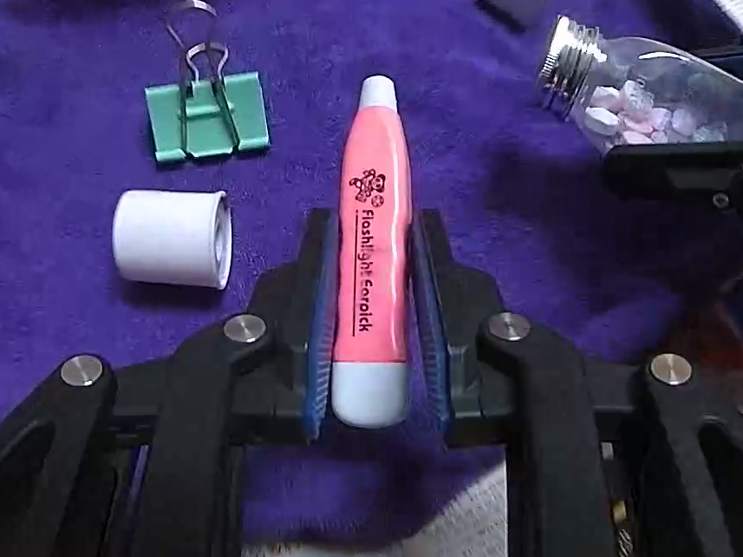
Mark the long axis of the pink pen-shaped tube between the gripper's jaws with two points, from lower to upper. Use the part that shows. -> (368, 427) and (376, 76)
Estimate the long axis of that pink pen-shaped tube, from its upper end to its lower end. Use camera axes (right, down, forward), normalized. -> x=-0.02, y=0.98, z=-0.17
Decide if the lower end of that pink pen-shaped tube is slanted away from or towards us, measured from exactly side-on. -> towards
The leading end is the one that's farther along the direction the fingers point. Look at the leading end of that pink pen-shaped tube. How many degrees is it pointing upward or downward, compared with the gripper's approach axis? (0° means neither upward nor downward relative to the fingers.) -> 45° up
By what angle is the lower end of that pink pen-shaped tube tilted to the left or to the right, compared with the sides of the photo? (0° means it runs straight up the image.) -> 1° left
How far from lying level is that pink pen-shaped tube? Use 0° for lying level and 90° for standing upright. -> 8°
